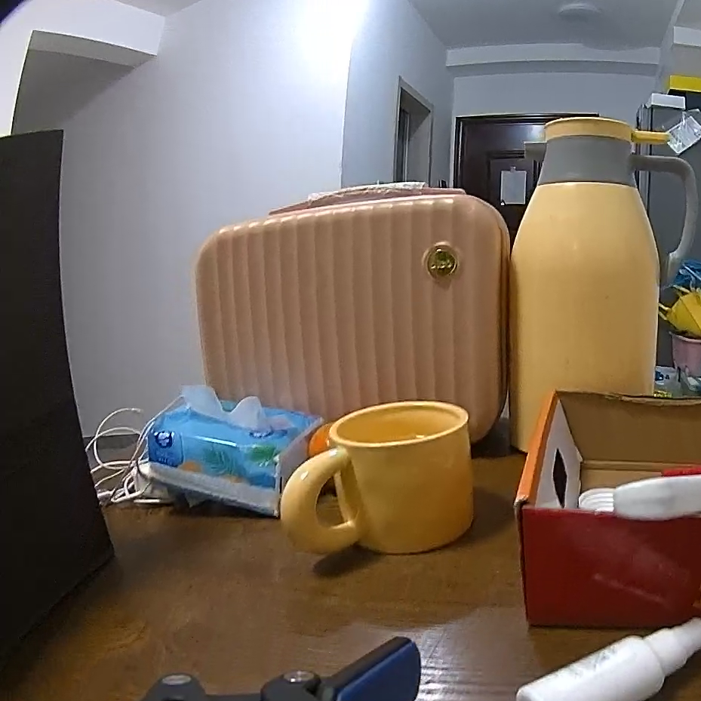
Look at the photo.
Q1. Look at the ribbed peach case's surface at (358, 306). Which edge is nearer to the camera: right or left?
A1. right

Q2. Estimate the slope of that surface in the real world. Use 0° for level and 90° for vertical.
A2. 89 degrees

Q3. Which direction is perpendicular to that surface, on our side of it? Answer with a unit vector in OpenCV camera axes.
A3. [-0.34, 0.17, -0.93]

